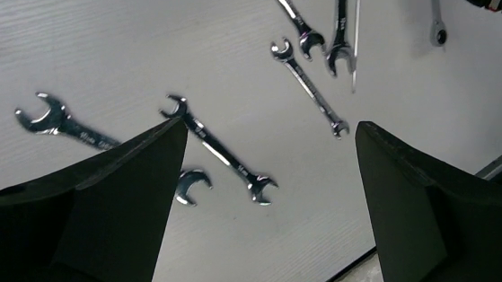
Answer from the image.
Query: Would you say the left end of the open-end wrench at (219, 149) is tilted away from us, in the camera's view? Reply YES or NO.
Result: NO
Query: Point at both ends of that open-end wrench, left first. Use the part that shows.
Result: (166, 96) and (272, 201)
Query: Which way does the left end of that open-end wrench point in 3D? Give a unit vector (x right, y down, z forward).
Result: (-0.66, -0.67, -0.34)
